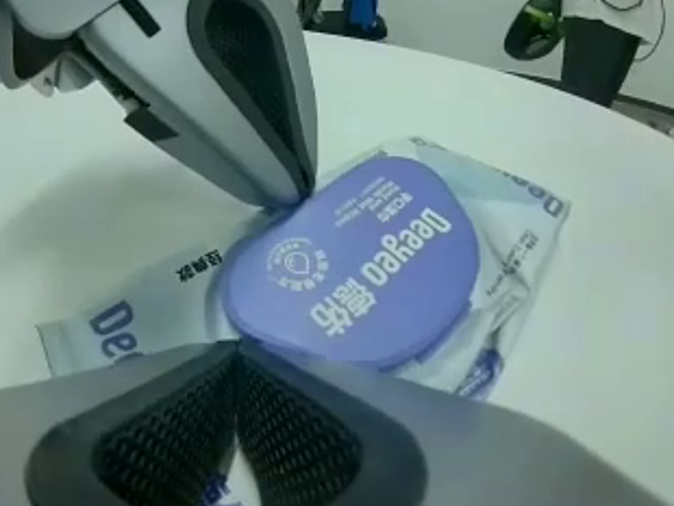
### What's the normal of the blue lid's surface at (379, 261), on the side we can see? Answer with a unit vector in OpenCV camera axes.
[0.12, -0.45, -0.89]

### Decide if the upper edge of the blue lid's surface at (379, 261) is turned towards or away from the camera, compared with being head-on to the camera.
Away

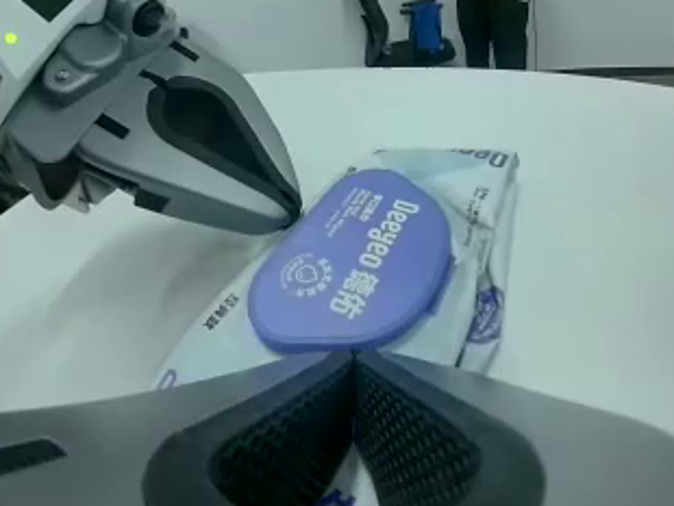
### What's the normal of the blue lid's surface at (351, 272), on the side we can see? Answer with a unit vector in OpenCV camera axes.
[-0.19, -0.61, -0.77]

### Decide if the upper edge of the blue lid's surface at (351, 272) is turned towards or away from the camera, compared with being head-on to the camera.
Away

